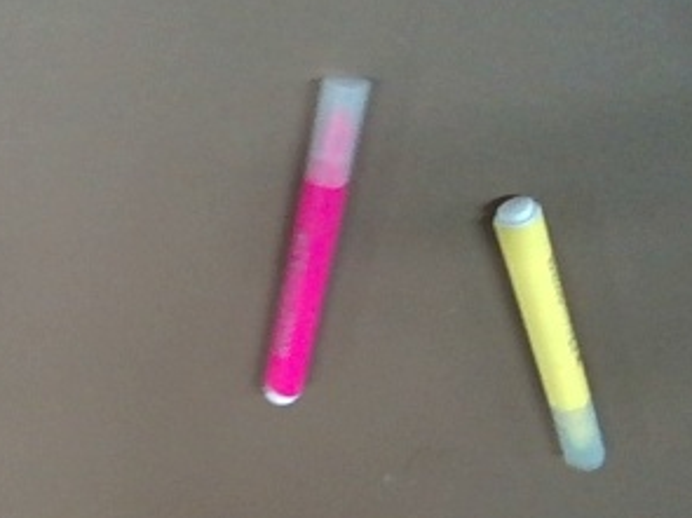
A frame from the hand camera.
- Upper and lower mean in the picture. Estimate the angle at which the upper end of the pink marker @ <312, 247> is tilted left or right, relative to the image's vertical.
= 12 deg right
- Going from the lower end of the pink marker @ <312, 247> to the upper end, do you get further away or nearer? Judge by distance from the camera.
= nearer
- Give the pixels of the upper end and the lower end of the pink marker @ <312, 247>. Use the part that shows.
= <348, 78> and <278, 404>
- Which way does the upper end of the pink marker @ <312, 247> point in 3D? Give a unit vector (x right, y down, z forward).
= [0.19, -0.90, -0.39]
